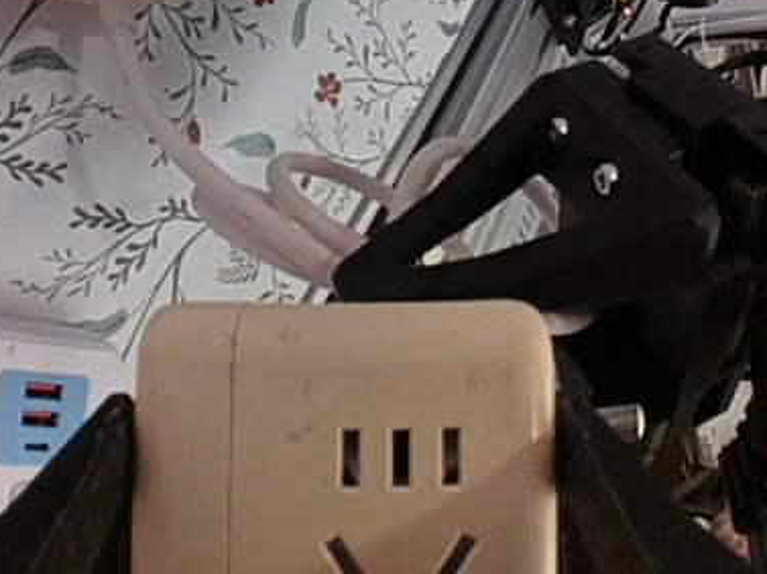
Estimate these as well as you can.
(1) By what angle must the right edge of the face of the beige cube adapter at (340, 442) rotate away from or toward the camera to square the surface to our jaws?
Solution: Turn it 3 degrees away from the camera
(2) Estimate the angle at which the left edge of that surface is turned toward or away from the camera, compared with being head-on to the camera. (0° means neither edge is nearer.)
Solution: 3 degrees away from the camera
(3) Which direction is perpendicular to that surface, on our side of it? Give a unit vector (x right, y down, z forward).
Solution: [0.01, -0.11, -0.99]
